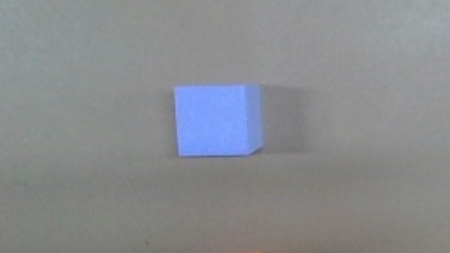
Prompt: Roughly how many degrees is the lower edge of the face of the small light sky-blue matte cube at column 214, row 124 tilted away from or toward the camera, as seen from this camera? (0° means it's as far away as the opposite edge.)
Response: 7° away from the camera.

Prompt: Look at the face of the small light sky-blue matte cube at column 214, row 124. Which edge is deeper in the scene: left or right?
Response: The left edge.

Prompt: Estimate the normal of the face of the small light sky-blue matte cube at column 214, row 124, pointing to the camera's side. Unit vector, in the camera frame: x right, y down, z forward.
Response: (-0.29, 0.11, -0.95)

